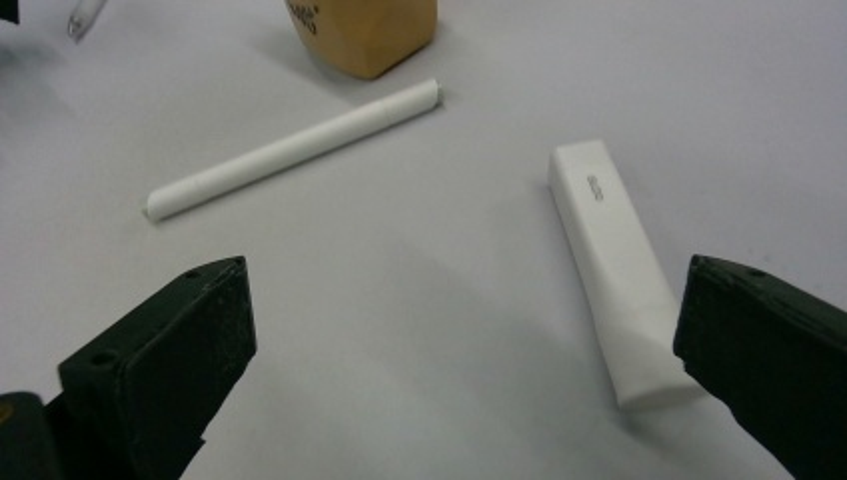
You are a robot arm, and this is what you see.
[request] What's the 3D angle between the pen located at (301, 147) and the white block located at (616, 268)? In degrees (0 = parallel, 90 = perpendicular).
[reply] 71°
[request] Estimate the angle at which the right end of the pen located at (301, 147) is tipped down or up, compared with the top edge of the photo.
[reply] 22° up
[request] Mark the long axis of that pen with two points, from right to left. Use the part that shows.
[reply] (442, 90) and (144, 211)
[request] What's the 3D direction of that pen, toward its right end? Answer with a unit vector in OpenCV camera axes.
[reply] [0.92, -0.39, 0.05]
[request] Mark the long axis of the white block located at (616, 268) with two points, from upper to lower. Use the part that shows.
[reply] (577, 140) and (658, 409)
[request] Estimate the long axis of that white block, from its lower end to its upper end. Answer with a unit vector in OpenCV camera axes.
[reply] [-0.02, -0.84, 0.54]
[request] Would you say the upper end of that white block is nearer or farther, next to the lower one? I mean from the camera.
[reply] farther
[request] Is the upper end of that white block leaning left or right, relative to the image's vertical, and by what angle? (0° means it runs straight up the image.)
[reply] 17° left
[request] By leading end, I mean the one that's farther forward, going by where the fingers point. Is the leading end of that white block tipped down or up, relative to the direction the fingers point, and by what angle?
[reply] 40° up
